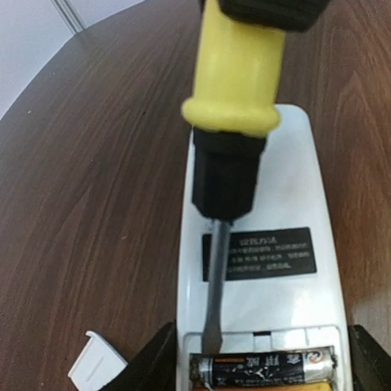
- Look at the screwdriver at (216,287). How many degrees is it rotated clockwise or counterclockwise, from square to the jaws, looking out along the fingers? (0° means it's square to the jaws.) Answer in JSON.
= {"direction": "CW", "degrees": 9}
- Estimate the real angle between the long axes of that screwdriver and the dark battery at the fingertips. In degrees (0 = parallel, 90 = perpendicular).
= 79 degrees
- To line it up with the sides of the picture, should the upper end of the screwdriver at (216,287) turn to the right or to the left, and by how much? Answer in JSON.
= {"turn": "left", "degrees": 5}
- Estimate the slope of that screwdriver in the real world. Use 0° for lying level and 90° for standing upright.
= 50 degrees
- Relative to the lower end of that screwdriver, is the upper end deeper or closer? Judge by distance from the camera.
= closer
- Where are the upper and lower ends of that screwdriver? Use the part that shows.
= (222,220) and (210,354)
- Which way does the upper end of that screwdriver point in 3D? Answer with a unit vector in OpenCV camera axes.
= (0.06, -0.90, -0.43)
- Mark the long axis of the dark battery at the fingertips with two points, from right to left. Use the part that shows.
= (335,365) and (190,367)
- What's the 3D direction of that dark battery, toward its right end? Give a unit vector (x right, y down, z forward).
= (0.97, -0.03, -0.23)
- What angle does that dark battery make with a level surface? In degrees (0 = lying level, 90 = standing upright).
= 14 degrees
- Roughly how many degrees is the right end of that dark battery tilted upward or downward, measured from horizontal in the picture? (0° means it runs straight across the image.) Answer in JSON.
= {"direction": "up", "degrees": 1}
